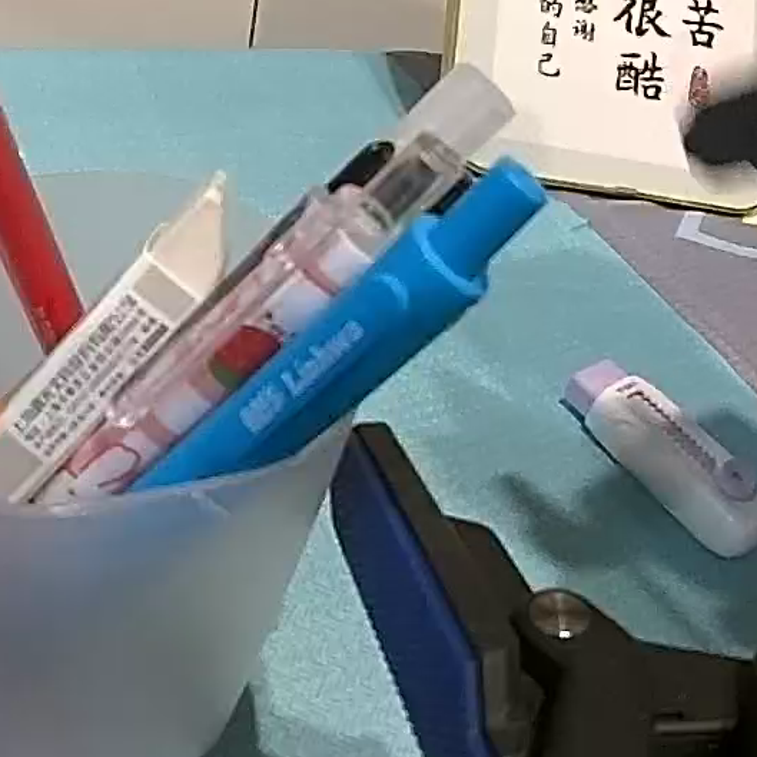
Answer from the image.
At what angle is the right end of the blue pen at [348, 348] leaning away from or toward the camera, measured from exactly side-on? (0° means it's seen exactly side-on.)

Toward the camera by 19 degrees

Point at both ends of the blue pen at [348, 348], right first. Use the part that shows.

[534, 177] and [151, 507]

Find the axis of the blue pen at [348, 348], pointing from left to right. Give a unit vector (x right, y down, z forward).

(0.74, -0.60, -0.30)

